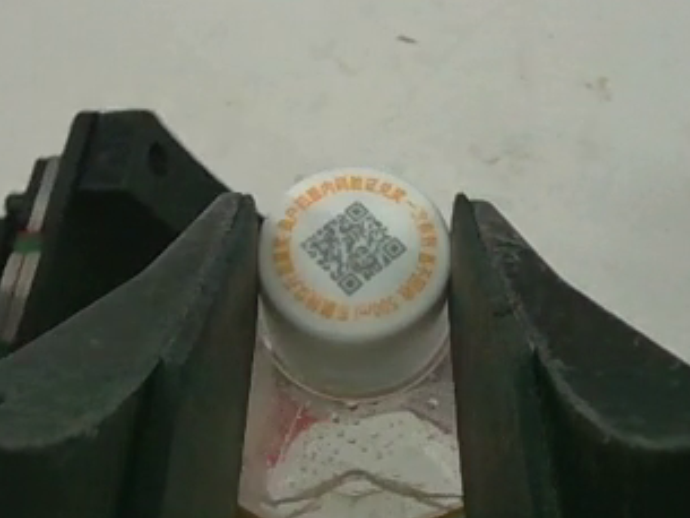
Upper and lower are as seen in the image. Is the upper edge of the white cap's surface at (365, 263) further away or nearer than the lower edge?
further away
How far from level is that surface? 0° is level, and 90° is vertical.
18 degrees
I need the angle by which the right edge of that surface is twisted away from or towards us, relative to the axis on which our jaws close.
0 degrees
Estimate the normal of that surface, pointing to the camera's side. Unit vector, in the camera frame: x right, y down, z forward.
[-0.01, -0.25, -0.97]
